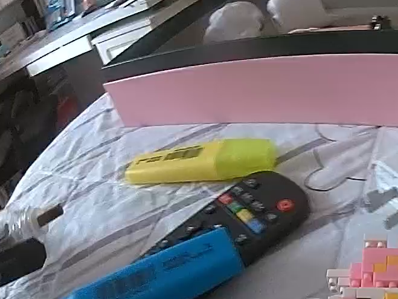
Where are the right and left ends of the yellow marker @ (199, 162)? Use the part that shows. (275, 152) and (124, 174)
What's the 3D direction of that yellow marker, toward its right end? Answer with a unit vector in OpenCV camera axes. x=0.84, y=-0.11, z=-0.53
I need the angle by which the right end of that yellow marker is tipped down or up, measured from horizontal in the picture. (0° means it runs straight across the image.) up by 8 deg
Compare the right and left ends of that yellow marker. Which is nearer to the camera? right
